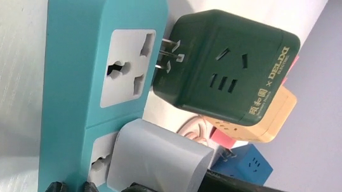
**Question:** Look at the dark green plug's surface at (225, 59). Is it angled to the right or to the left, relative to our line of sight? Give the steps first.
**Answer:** Normal (right, down, forward): [0.35, 0.17, -0.92]
Result: To the right

